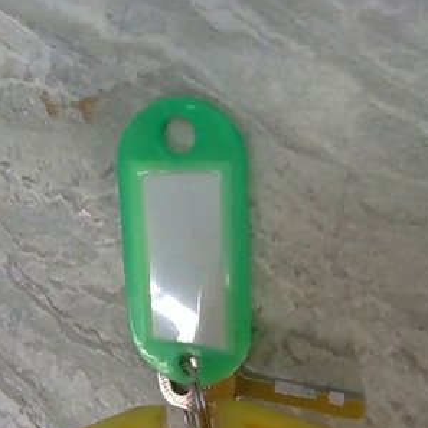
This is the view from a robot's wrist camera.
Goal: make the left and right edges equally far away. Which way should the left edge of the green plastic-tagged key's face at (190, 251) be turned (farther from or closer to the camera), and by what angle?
Turn it 20° closer to the camera.
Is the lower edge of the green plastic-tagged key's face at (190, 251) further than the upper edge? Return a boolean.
True
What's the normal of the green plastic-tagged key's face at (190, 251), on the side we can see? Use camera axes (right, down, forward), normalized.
x=-0.30, y=0.20, z=-0.93
